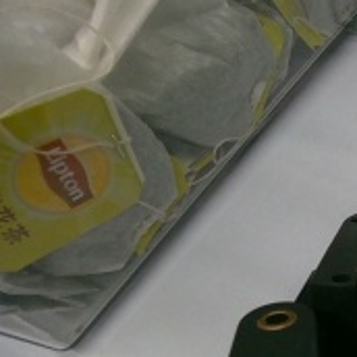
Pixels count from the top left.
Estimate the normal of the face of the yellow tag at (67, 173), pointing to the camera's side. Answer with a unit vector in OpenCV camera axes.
x=0.63, y=0.34, z=-0.70
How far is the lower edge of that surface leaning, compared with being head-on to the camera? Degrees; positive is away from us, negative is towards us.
23
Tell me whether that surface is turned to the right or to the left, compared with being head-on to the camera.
to the right
